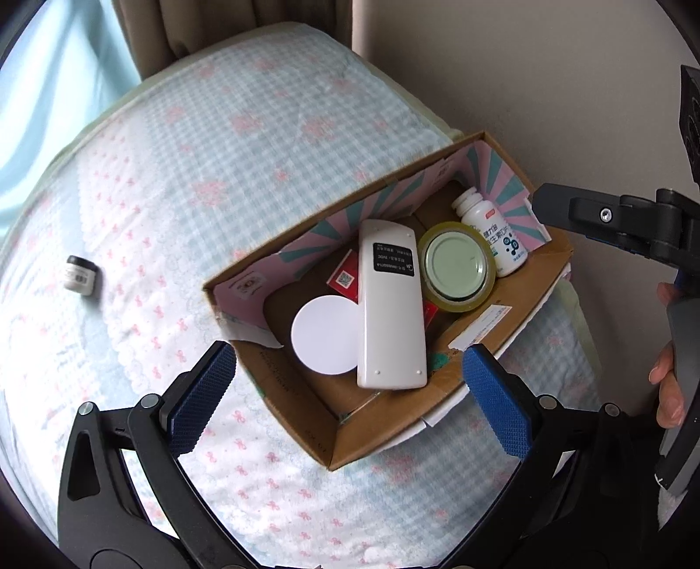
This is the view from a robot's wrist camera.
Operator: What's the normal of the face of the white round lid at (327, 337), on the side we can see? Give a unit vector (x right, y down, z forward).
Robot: [0.06, -0.18, -0.98]
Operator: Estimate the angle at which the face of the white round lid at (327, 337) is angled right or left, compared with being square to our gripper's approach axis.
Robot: 3 degrees right
